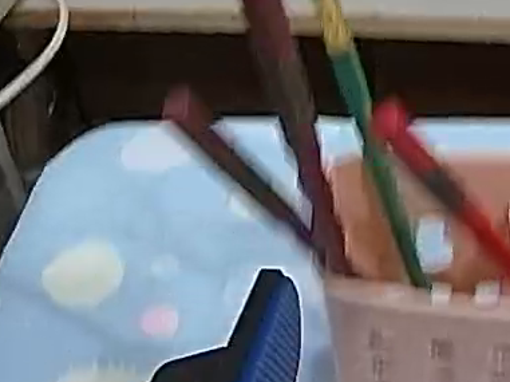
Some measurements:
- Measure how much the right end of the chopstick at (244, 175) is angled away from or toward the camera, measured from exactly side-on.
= Away by 43 degrees.
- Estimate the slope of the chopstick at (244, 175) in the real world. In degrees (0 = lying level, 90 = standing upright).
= 63 degrees.
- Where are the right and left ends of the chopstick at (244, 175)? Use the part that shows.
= (324, 251) and (166, 97)
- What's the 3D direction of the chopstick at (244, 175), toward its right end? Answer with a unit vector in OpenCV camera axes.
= [0.53, 0.50, 0.69]
